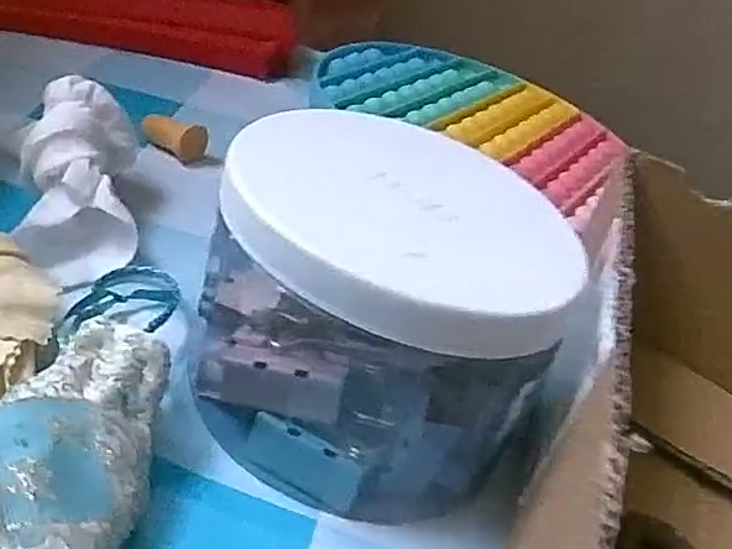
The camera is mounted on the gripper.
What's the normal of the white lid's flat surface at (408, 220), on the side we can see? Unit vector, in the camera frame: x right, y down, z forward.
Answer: x=0.26, y=-0.80, z=-0.53
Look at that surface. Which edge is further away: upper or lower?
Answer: the upper edge
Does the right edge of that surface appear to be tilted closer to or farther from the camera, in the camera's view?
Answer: farther from the camera
